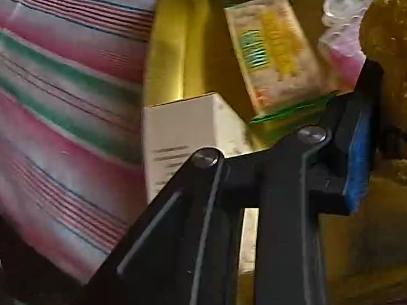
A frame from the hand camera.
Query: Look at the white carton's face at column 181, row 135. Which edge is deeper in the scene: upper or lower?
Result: Upper
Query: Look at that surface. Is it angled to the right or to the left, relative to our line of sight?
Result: Left
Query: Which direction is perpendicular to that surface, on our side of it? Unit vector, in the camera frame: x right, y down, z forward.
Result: x=-0.47, y=-0.28, z=-0.84
